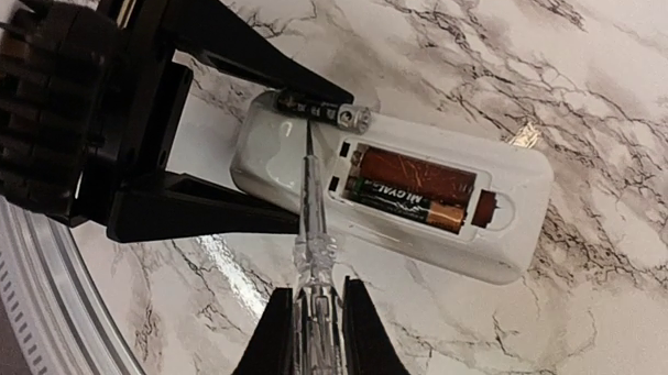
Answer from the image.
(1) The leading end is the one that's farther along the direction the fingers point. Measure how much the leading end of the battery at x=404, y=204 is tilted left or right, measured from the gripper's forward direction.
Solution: 57° left
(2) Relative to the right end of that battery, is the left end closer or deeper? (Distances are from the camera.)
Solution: Deeper
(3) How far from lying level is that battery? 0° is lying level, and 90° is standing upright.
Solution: 11°
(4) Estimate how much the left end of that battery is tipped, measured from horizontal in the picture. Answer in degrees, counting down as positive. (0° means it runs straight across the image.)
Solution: -17
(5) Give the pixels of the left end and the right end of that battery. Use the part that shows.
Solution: x=347, y=185 and x=463, y=221
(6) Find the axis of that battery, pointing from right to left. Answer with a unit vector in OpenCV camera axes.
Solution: [-0.87, -0.30, 0.40]
